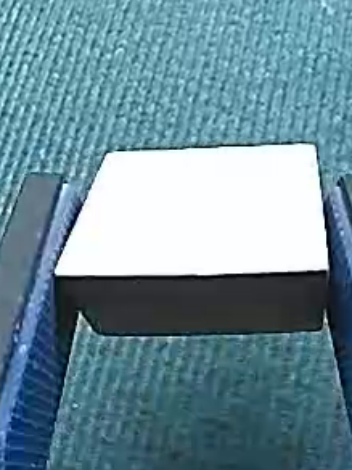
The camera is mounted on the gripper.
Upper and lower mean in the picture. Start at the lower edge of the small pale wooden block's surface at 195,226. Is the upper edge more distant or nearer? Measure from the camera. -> more distant
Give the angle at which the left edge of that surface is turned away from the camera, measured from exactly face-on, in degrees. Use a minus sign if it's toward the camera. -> 4
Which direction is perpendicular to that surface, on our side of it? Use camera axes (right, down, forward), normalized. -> [-0.05, -0.84, -0.54]
